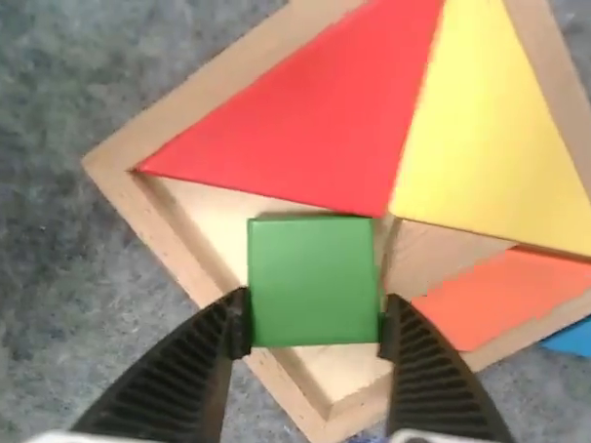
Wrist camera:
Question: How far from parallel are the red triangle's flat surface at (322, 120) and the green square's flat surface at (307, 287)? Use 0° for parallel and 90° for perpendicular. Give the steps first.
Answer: Normal (right, down, forward): x=-0.01, y=0.25, z=-0.97
Other normal: x=0.03, y=0.05, z=-1.00
Result: 12°

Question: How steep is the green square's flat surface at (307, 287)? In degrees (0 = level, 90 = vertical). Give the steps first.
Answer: Normal (right, down, forward): x=0.03, y=0.05, z=-1.00
Up: x=0.05, y=0.30, z=-0.95
Result: 15°

